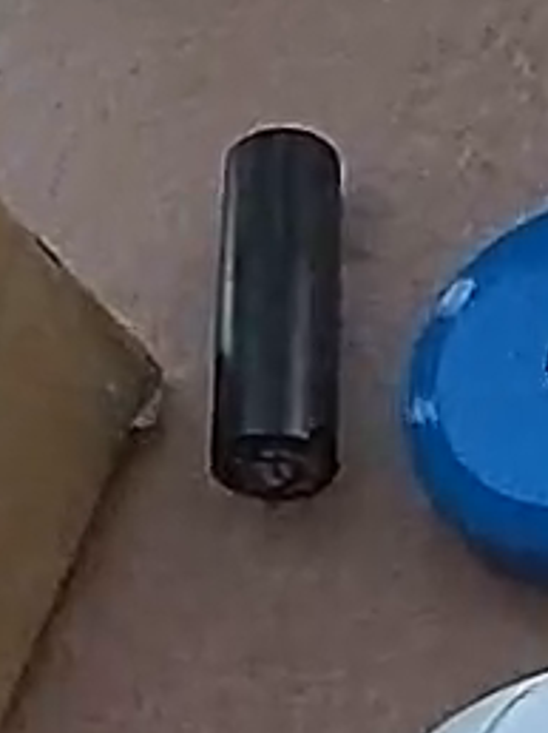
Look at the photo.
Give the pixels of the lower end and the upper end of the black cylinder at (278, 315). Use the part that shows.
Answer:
(270, 501) and (287, 130)
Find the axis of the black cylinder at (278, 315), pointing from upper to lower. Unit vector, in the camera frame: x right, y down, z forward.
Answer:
x=-0.03, y=0.83, z=-0.56
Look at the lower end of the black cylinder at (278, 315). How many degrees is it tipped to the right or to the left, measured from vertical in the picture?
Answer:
to the left by 3 degrees
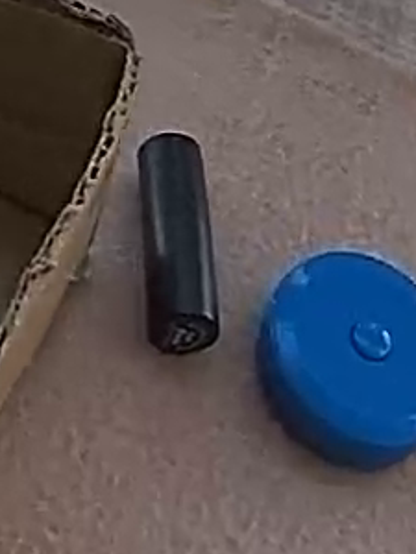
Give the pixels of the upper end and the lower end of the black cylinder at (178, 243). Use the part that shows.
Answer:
(167, 133) and (186, 354)
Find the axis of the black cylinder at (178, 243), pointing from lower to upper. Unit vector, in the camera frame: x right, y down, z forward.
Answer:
x=-0.07, y=-0.83, z=0.55
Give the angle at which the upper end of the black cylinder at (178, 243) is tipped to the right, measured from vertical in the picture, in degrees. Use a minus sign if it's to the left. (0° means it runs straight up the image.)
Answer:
-5
